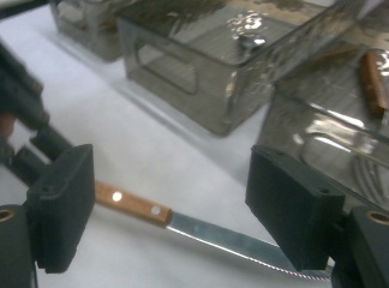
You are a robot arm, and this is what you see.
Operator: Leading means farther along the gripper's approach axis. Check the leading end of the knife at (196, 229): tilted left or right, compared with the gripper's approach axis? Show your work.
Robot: Ends: left (92, 189); right (329, 279)
Axis, right to left (right, down, forward): x=-0.95, y=-0.31, z=0.03
Fingers: x=-0.17, y=-0.31, z=0.94
Result: Left
